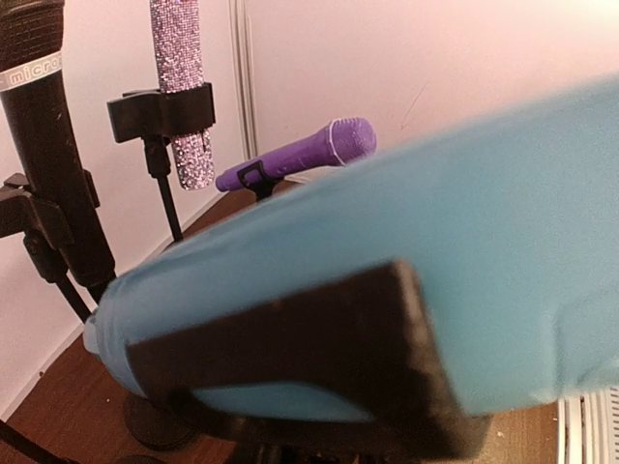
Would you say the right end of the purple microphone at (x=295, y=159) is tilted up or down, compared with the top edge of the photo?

up

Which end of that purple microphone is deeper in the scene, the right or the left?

left

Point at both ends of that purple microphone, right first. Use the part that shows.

(x=374, y=131) and (x=218, y=190)

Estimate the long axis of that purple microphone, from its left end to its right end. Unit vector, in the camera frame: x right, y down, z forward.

[0.73, -0.13, -0.67]

